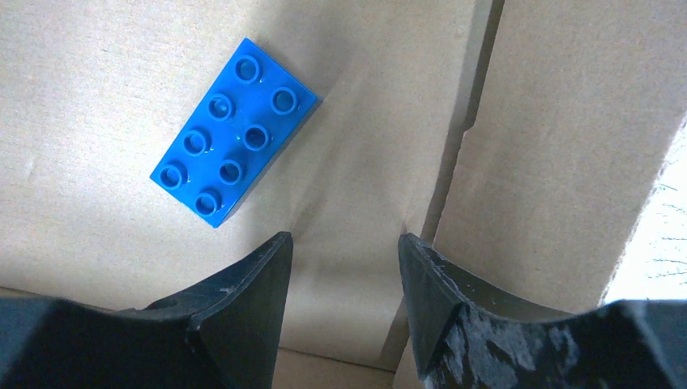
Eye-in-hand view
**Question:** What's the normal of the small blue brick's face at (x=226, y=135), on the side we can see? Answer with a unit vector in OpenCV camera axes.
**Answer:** [0.02, 0.20, -0.98]

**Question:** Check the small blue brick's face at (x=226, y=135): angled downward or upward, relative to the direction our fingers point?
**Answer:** upward

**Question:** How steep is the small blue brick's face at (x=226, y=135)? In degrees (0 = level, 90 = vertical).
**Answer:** 5°

